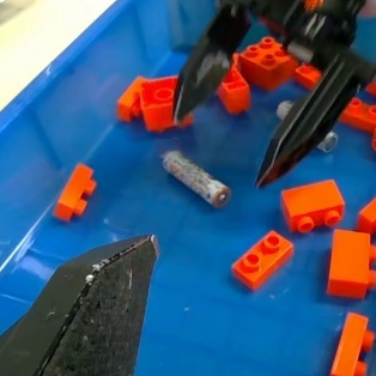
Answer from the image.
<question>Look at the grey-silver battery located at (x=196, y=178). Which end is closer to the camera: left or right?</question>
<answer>right</answer>
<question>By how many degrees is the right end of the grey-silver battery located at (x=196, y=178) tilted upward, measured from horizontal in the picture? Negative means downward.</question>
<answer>-38</answer>
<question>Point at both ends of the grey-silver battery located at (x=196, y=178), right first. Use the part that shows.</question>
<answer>(x=227, y=202) and (x=164, y=153)</answer>
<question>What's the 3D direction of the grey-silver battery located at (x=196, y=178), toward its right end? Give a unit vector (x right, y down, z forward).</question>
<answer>(0.62, 0.50, -0.61)</answer>
